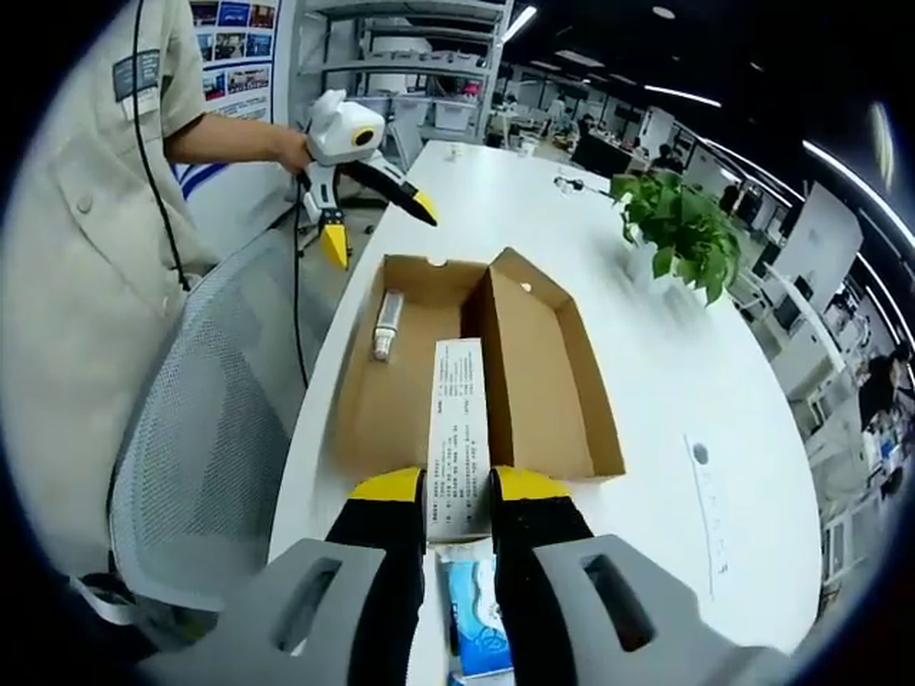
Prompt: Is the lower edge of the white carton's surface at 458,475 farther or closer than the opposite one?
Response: Closer.

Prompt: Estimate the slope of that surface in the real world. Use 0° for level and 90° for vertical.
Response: 15°.

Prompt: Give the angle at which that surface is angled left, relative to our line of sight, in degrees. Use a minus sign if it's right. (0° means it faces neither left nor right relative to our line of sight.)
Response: 4

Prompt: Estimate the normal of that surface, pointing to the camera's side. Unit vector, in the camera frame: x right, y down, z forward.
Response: [-0.06, -0.76, -0.64]

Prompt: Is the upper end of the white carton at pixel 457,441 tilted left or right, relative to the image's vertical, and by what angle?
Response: 1° right.

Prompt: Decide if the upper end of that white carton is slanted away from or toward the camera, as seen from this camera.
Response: Away.

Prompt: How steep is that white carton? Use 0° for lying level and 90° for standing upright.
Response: 8°.

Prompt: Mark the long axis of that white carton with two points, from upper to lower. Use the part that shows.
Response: 459,339 and 455,542

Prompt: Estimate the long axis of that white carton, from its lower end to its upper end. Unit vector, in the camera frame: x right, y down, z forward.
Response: [0.02, -0.66, 0.75]

